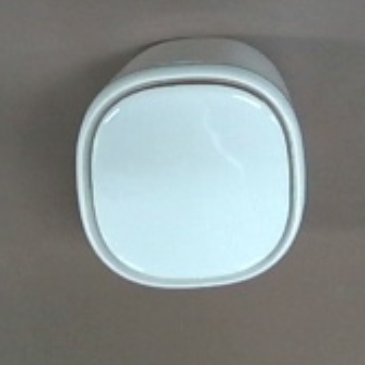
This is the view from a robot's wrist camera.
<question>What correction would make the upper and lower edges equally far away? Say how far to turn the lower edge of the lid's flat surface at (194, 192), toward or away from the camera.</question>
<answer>turn it 18 degrees toward the camera</answer>
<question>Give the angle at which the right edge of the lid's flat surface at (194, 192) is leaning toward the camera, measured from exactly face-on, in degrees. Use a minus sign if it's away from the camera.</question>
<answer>4</answer>
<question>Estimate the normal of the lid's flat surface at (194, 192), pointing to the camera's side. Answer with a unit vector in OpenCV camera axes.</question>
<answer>(-0.09, 0.30, -0.95)</answer>
